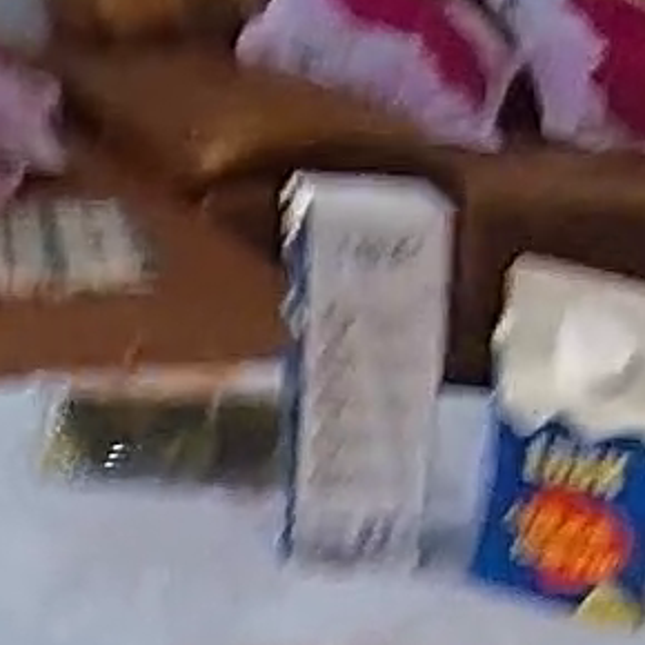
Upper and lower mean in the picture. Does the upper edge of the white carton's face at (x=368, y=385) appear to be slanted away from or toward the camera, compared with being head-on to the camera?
toward
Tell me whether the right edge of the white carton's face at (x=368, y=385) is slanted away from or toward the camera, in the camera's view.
away
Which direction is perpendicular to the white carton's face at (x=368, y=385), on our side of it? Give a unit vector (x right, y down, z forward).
[0.18, 0.30, -0.94]
